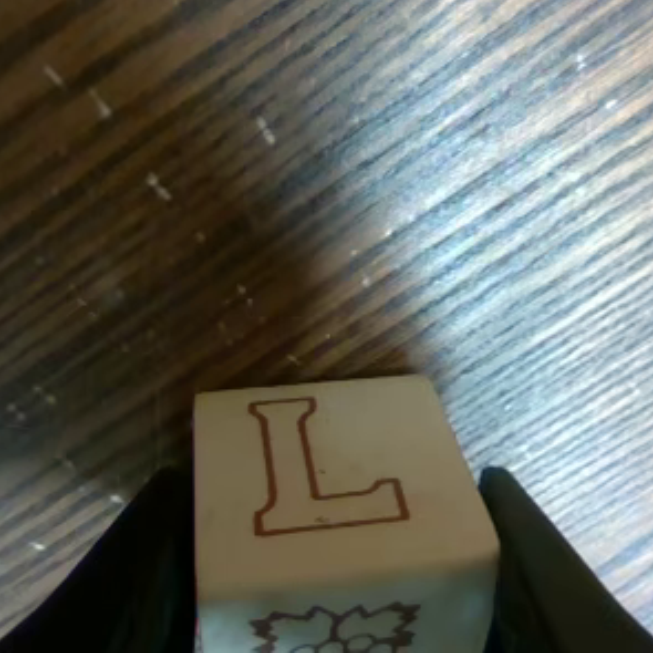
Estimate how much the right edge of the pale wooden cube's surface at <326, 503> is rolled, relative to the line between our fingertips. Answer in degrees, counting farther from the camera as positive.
2

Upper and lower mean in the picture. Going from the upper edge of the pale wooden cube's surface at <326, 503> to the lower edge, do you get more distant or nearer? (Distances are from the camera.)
Nearer

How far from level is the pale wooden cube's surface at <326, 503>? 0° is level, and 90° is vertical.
86 degrees

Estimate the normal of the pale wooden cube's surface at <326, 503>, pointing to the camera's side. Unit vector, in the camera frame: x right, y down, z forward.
(0.05, -0.75, -0.65)

